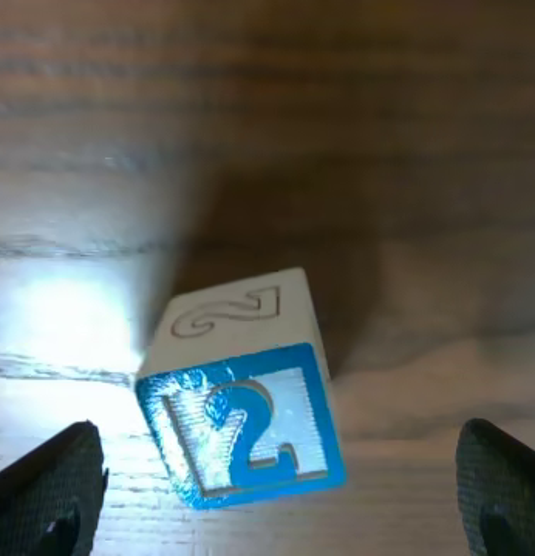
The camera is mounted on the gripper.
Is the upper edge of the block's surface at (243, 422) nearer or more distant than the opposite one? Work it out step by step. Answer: Normal (right, down, forward): [-0.01, 0.36, -0.93]
Result: nearer
